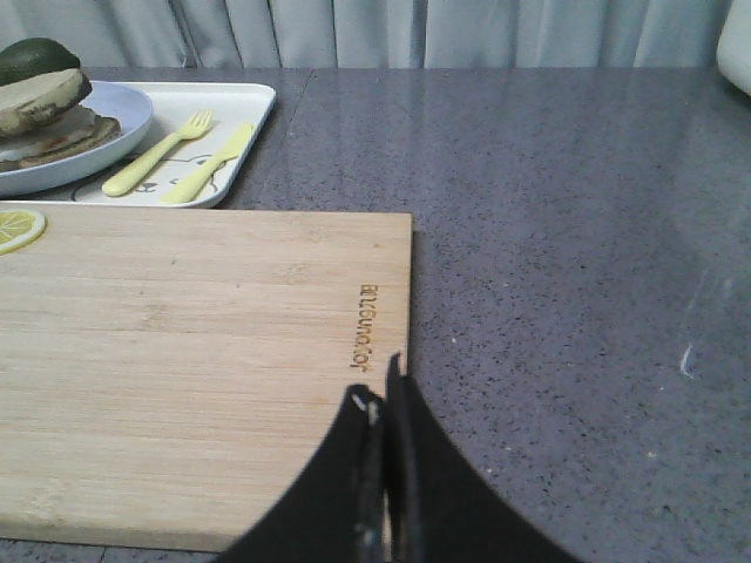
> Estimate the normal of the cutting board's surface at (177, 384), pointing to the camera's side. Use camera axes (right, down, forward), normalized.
(-0.02, -0.78, -0.62)
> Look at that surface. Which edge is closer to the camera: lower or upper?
The lower edge
